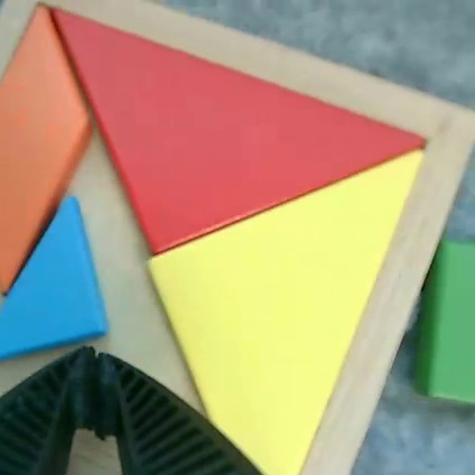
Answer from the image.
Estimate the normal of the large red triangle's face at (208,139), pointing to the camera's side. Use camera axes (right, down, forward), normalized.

[0.13, -0.20, -0.97]

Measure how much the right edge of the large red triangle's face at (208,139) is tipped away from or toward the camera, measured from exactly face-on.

5 degrees away.

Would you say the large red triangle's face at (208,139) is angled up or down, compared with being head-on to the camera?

Up.

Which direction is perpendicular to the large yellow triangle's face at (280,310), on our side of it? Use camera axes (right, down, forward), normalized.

[0.15, -0.17, -0.97]

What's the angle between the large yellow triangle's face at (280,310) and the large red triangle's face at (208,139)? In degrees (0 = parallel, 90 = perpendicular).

2 degrees.

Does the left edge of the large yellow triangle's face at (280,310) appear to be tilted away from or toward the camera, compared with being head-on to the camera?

Toward.

